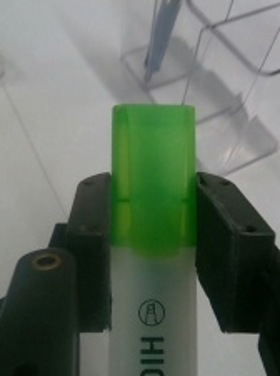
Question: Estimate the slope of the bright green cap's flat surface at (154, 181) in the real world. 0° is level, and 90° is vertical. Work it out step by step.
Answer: Normal (right, down, forward): [0.15, -0.09, -0.98]
Up: [0.08, -0.49, -0.87]
Result: 25°.

